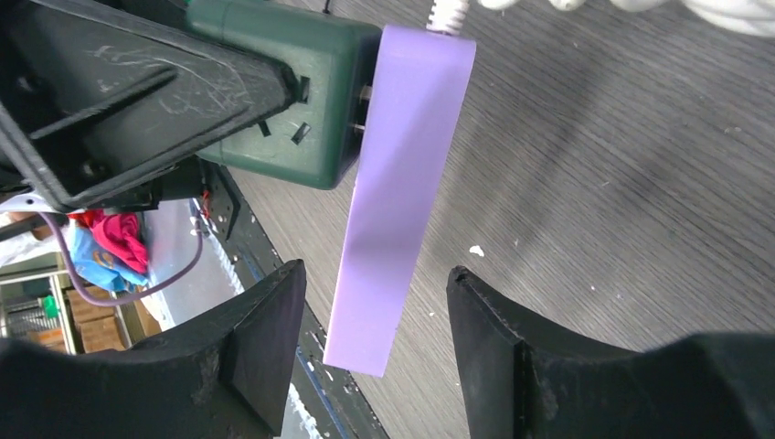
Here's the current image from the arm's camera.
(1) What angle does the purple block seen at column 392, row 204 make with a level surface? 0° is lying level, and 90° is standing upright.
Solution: 2°
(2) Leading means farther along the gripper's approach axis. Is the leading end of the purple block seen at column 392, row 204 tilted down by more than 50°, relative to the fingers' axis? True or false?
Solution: False
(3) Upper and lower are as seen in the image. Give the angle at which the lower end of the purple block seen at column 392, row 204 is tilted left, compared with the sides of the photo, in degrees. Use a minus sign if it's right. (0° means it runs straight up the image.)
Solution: 13
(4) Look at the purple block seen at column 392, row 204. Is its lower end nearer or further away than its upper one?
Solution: Further away
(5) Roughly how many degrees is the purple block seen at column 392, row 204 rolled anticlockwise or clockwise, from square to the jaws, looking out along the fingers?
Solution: 12° clockwise
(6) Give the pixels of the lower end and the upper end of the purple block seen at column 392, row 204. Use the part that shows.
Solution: column 354, row 370 and column 431, row 31
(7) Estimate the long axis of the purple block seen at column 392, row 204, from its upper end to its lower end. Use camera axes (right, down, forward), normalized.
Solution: [-0.20, 0.87, 0.44]
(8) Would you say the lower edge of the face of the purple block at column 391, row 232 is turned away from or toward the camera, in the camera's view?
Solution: Away
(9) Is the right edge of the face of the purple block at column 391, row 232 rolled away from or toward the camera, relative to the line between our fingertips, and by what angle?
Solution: 5° toward
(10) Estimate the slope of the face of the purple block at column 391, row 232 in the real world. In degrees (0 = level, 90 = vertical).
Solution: 43°
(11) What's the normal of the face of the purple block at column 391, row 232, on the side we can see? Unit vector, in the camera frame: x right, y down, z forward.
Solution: [-0.08, 0.45, -0.89]
